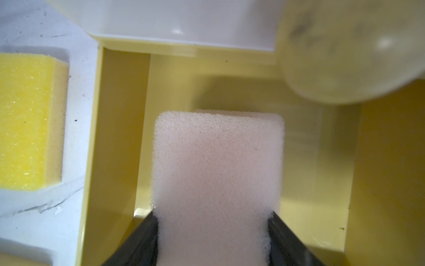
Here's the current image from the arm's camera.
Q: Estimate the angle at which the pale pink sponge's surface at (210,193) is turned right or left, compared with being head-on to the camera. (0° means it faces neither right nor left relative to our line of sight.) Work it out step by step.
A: Normal (right, down, forward): x=0.01, y=-0.05, z=-1.00
Result: 0 degrees
